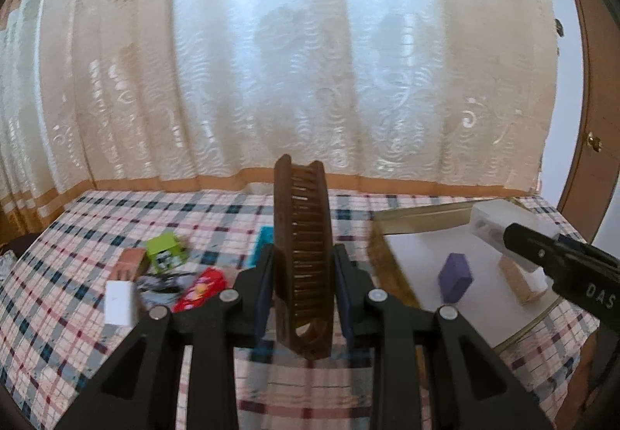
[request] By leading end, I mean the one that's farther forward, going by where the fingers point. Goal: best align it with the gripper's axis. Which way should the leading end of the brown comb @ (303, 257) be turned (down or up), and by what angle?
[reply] Turn it 58° down
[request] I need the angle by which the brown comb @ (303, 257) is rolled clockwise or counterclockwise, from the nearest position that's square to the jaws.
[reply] 3° counterclockwise
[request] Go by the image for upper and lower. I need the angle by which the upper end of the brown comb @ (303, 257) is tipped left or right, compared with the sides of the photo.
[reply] 2° left
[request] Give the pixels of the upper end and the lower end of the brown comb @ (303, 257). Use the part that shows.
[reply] (299, 153) and (307, 359)
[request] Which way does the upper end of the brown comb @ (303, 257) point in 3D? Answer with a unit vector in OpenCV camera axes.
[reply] (-0.04, -0.98, 0.19)
